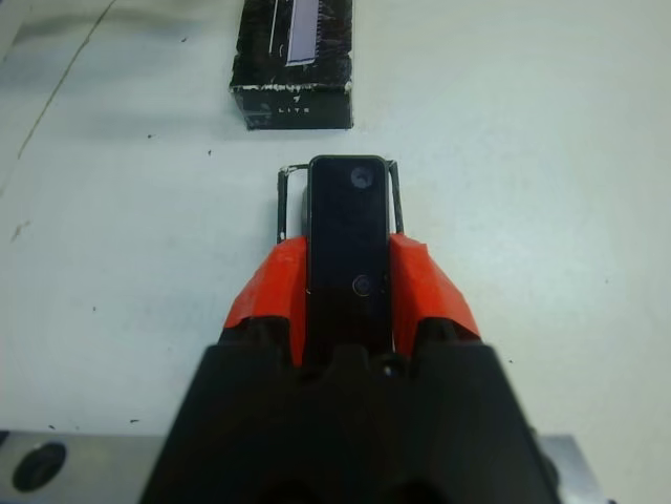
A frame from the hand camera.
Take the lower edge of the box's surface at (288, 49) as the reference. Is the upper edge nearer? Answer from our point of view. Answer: no
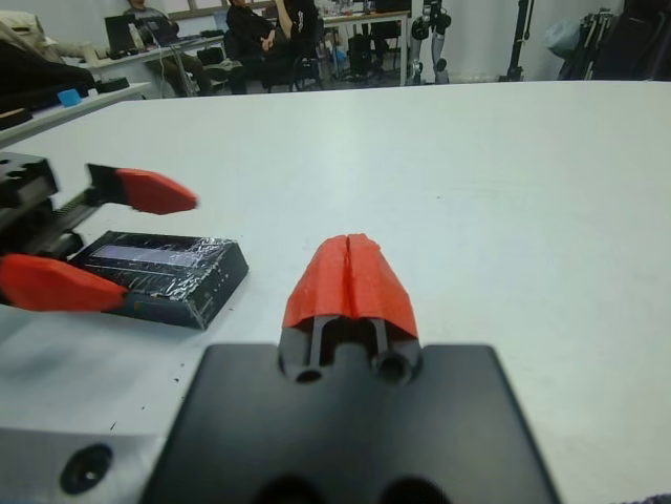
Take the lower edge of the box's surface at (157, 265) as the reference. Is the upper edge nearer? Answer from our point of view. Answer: no
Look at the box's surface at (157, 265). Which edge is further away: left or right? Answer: left
